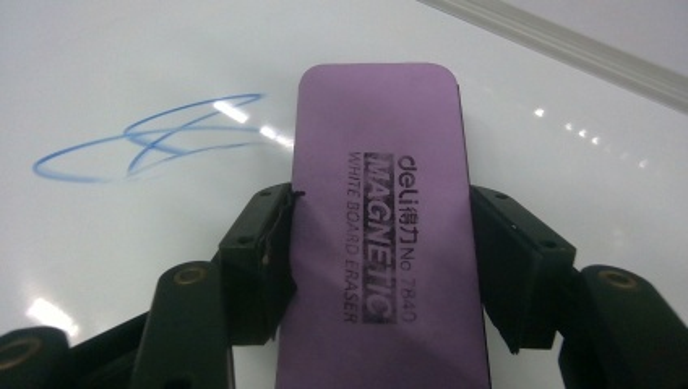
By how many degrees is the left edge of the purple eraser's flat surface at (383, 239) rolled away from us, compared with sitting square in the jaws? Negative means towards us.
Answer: 4
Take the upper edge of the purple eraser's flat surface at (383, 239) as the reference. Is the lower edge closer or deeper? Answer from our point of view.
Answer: Closer.
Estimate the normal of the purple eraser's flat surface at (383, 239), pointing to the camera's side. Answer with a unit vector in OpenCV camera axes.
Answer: [-0.06, -0.27, -0.96]
